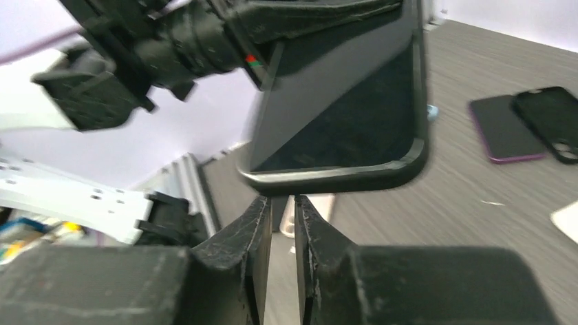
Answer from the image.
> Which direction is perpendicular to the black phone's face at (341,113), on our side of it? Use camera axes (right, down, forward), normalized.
(-0.42, -0.56, -0.71)
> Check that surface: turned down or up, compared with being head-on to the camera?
Up
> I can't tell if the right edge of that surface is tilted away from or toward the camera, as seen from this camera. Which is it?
Toward
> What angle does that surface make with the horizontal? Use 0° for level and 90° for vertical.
6 degrees
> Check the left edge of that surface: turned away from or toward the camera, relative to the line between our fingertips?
Away
